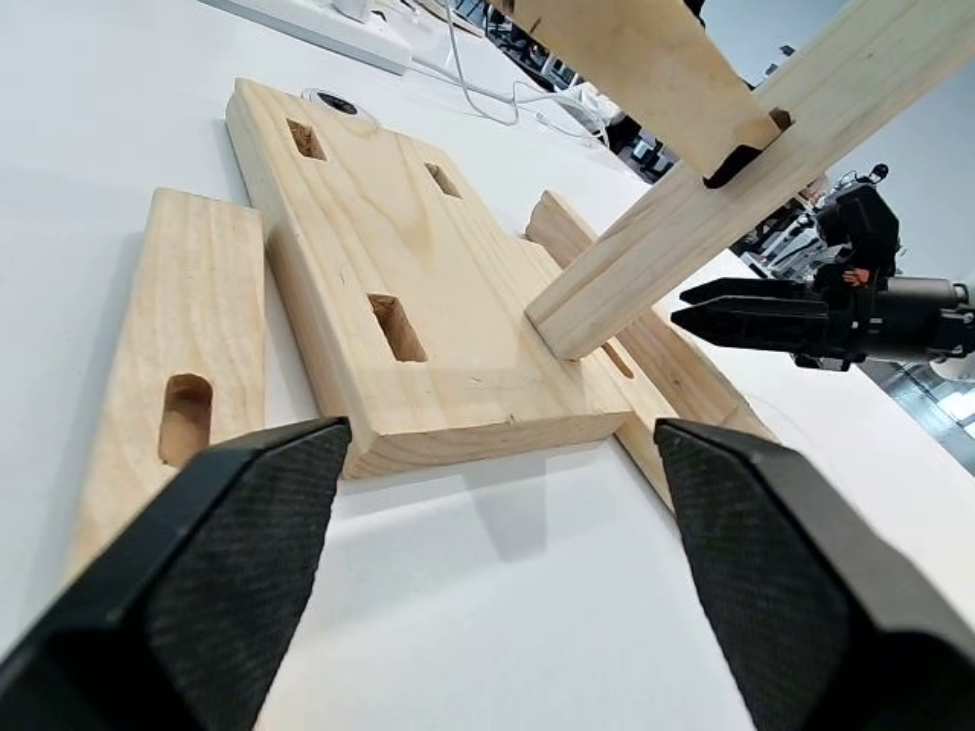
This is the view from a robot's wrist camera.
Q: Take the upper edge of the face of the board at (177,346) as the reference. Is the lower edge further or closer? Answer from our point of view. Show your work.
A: Normal (right, down, forward): x=0.47, y=-0.69, z=-0.55
Result: closer
